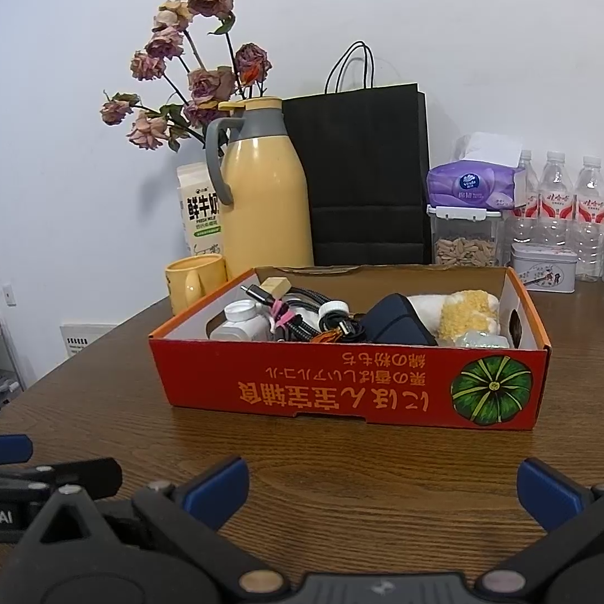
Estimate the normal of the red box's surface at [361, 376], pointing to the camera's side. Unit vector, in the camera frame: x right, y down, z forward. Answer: [-0.32, 0.37, -0.87]
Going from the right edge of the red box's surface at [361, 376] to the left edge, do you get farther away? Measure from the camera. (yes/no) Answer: Yes.
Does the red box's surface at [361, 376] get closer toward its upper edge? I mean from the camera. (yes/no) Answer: Yes.
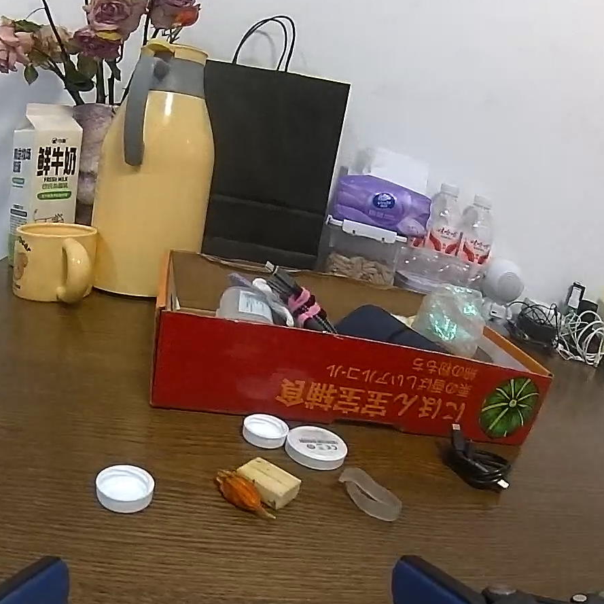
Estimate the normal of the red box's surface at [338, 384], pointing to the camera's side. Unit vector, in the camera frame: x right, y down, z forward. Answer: [0.21, 0.33, -0.92]
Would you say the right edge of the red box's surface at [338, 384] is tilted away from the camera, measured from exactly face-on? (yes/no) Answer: Yes.
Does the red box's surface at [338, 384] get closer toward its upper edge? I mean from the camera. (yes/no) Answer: Yes.
